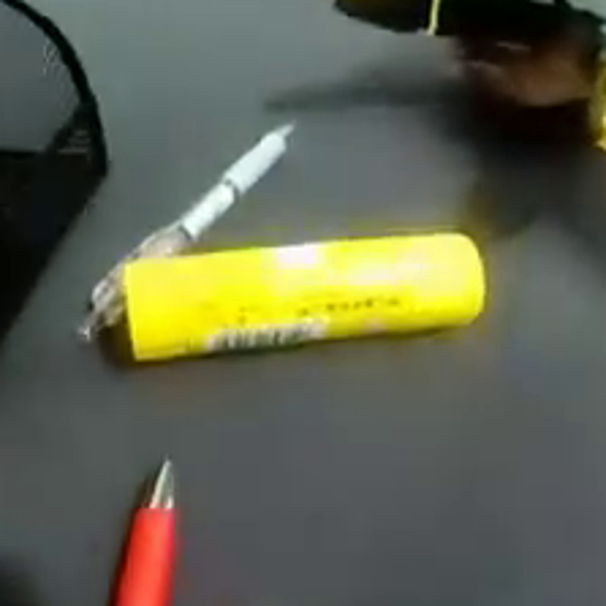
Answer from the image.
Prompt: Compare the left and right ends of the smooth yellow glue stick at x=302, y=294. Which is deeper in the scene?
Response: right

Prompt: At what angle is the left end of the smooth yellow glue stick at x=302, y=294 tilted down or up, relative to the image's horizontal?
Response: down by 6 deg

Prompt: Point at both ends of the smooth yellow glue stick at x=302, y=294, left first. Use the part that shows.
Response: x=120, y=315 and x=483, y=279

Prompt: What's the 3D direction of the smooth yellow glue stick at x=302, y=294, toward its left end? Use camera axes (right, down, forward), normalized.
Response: [-0.97, 0.10, -0.24]

